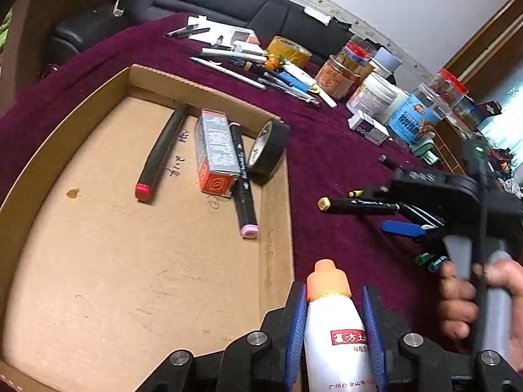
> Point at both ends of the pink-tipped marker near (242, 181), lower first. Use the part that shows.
(250, 239) and (237, 122)
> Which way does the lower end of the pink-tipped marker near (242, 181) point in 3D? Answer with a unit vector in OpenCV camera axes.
x=0.14, y=0.82, z=-0.56
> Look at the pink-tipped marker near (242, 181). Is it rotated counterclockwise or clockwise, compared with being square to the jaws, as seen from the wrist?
CCW
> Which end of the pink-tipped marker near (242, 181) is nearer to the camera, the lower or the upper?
lower
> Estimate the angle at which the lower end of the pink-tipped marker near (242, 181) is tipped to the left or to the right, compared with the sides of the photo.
6 deg right
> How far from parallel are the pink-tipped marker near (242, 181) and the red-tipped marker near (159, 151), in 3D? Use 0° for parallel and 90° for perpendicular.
12 deg
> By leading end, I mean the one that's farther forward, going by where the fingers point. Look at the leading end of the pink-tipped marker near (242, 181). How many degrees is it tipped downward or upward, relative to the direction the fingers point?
49 deg up
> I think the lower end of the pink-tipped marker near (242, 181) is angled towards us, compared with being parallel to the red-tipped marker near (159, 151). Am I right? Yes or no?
no
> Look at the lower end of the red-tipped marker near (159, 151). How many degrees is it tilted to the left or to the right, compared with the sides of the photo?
25 deg left
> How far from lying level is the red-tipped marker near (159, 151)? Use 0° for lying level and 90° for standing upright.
1 deg
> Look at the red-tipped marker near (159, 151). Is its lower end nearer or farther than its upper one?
nearer
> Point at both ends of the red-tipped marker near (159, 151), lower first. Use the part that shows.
(139, 201) and (184, 104)
